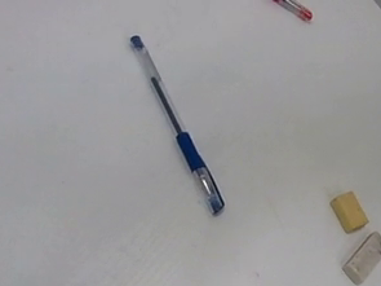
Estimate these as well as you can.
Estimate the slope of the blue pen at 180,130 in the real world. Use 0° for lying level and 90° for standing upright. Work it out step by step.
Ends: upper 133,36; lower 220,212
Axis, lower to upper (right, down, forward): x=-0.38, y=-0.81, z=0.45
Up: x=0.35, y=-0.54, z=-0.76
Result: 2 degrees
